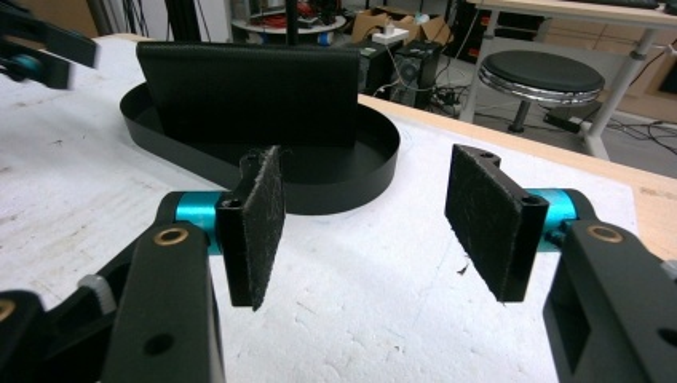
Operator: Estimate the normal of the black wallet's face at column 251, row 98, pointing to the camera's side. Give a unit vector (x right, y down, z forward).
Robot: [-0.02, 0.68, -0.73]
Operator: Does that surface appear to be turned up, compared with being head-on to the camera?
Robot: no
